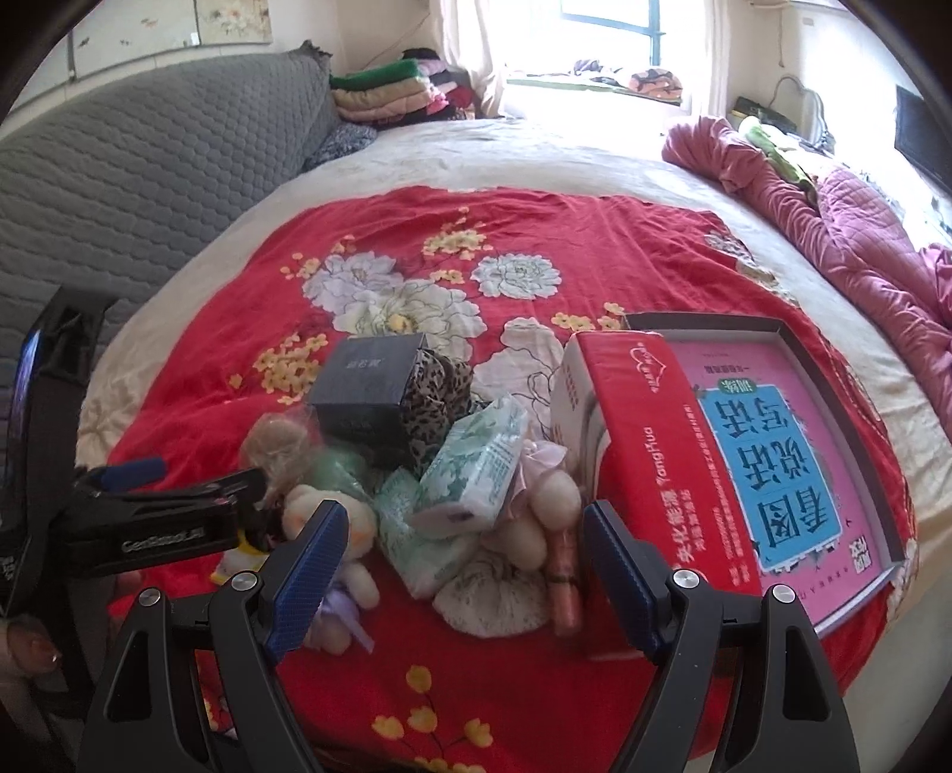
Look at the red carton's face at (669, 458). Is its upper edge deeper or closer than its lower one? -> Deeper.
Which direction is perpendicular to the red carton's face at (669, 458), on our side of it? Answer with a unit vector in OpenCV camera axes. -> [-0.01, -0.66, -0.75]
